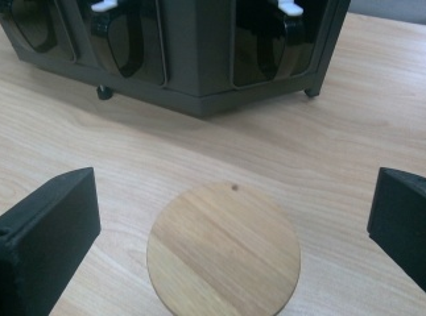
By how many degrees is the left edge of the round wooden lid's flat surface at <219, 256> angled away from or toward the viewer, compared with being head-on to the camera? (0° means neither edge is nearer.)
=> Toward by 1 deg
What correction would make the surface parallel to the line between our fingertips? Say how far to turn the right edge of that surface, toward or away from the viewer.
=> Turn it away from the viewer by 2 deg
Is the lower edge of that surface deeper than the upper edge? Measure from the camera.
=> Nope
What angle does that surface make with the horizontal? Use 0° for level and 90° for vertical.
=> 0 deg
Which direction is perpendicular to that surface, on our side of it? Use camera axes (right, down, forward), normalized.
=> x=-0.01, y=-0.63, z=-0.78
